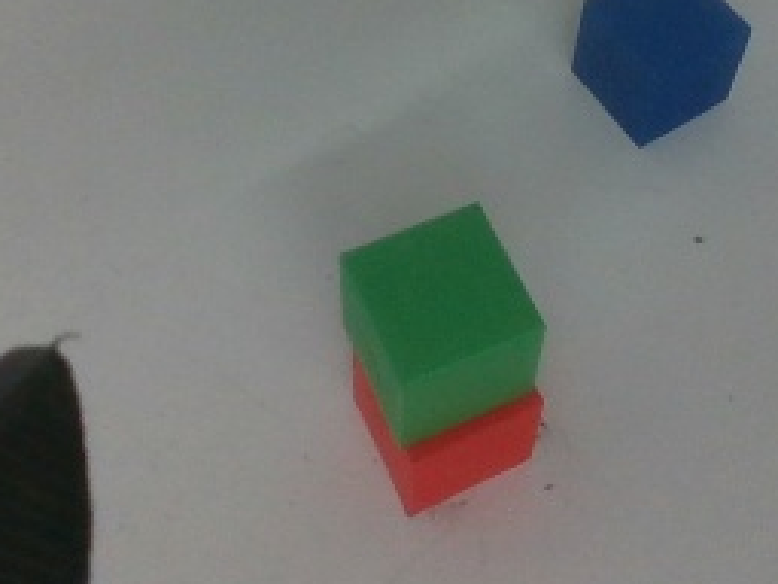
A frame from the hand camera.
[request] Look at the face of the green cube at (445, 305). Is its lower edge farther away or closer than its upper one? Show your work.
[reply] Normal (right, down, forward): x=-0.02, y=-0.42, z=-0.91
Result: closer
